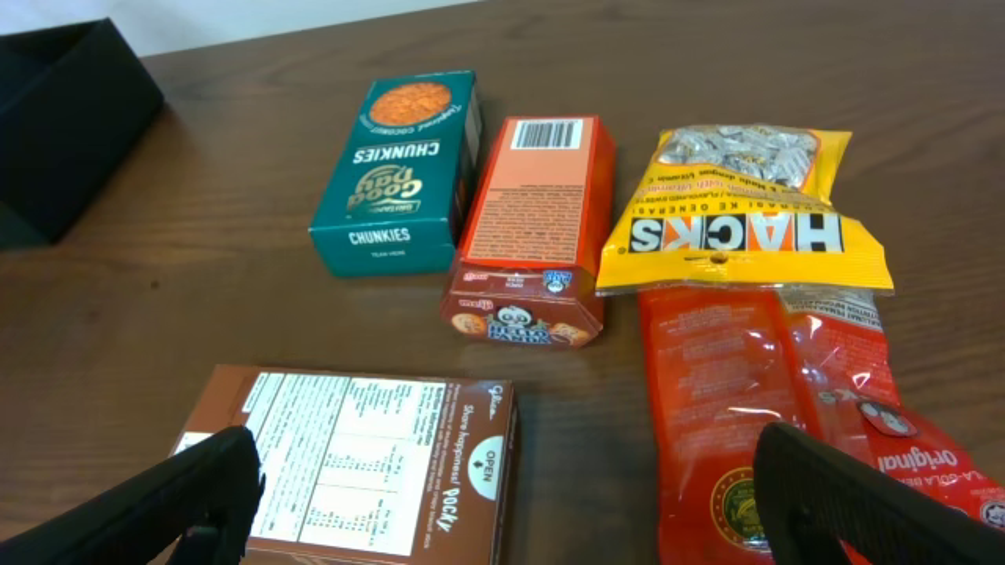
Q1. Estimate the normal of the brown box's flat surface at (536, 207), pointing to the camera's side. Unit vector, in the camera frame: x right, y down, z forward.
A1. [-0.16, -0.60, -0.78]

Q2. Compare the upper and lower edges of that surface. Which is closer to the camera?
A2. The lower edge

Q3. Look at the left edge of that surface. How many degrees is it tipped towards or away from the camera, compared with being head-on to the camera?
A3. Away from the camera by 9 deg

